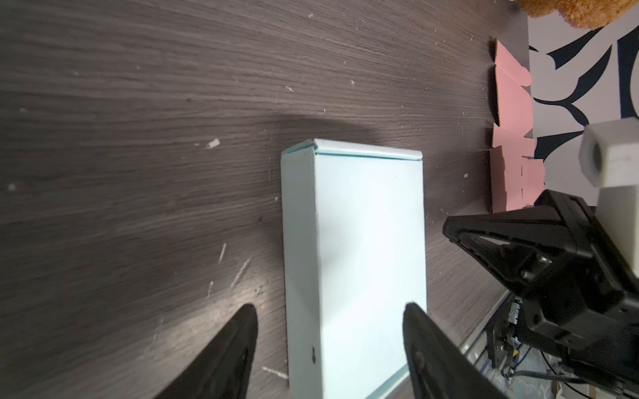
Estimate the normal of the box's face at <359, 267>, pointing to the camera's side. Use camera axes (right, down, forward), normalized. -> x=0.55, y=0.02, z=-0.83
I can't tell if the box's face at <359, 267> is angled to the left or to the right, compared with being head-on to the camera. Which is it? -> To the right.
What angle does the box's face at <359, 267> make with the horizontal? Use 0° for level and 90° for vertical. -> 1°.
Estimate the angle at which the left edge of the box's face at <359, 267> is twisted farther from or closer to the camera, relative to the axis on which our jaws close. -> 35° closer to the camera.
